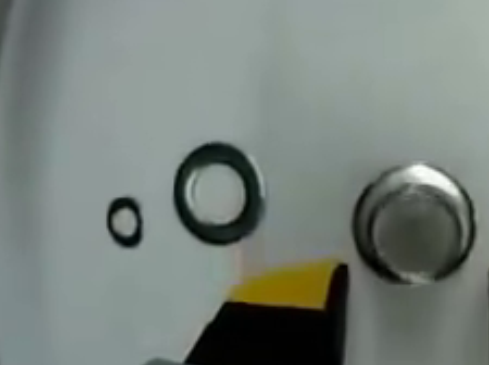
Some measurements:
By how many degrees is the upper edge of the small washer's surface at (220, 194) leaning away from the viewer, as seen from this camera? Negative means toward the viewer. 3
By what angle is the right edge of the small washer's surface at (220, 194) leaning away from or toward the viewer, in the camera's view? Toward by 24°
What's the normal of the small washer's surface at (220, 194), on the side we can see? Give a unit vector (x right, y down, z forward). [-0.37, -0.07, -0.93]
